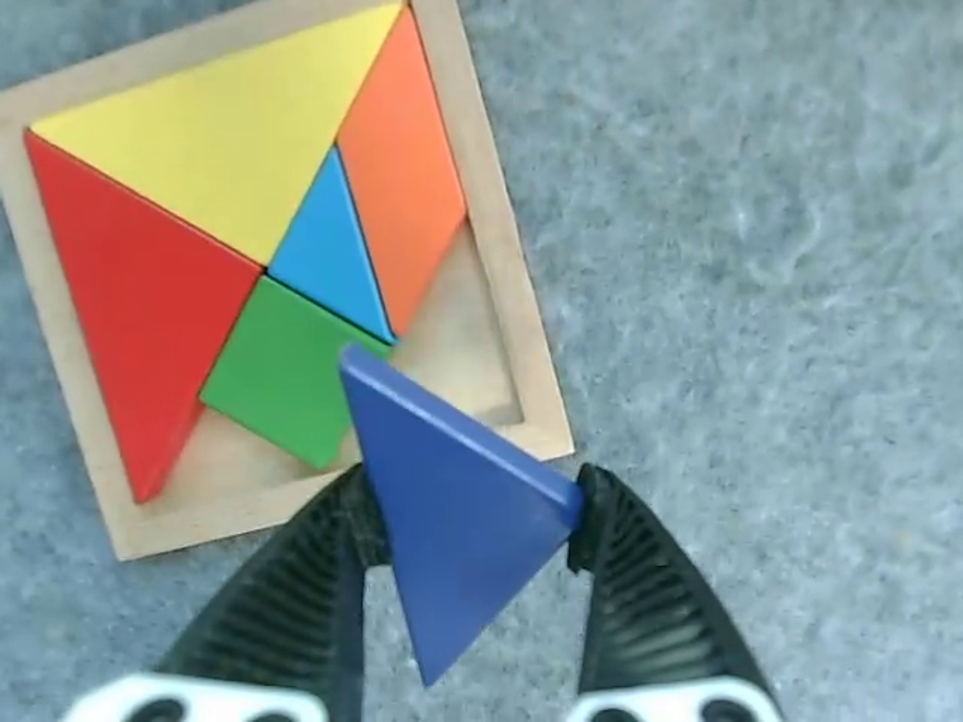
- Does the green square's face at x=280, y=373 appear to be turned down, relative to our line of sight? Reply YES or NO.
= YES
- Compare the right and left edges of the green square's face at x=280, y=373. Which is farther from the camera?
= left
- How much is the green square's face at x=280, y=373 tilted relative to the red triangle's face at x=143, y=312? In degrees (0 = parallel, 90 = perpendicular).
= 2°
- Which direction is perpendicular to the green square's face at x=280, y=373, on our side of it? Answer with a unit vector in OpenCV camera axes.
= x=-0.12, y=0.12, z=-0.99
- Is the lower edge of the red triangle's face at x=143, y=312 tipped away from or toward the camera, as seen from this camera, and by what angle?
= 2° away
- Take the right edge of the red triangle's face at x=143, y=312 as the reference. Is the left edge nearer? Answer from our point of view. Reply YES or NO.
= NO
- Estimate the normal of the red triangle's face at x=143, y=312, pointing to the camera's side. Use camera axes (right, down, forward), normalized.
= x=-0.14, y=0.09, z=-0.99
